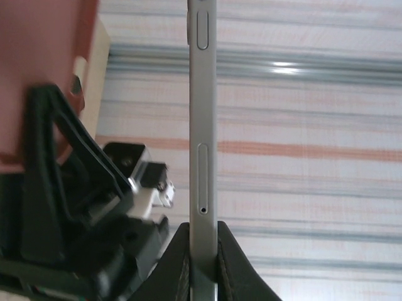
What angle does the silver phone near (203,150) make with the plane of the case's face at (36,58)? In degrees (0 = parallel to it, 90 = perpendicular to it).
7 degrees.
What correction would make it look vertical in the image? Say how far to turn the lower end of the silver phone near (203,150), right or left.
0 degrees.
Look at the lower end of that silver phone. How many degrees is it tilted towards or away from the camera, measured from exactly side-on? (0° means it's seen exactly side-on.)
Towards the camera by 1 degree.
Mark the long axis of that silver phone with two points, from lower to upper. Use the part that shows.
(204,300) and (202,0)
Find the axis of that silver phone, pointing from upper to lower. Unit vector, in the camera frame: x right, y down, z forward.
(0.00, 1.00, -0.02)
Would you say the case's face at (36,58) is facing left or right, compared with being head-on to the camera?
Right.
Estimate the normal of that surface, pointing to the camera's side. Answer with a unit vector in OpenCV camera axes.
(0.96, 0.12, -0.24)
